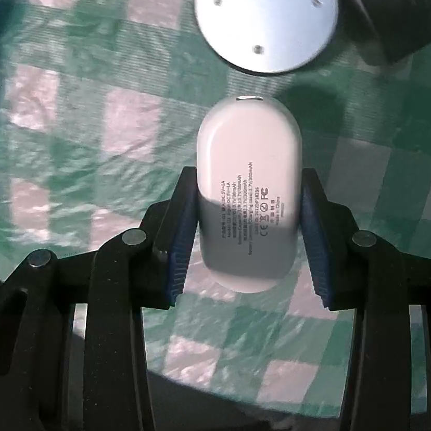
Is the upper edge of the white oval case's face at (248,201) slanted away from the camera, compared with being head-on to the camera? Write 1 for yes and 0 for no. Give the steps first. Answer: Normal (right, down, forward): [-0.17, 0.49, -0.85]
Result: 0
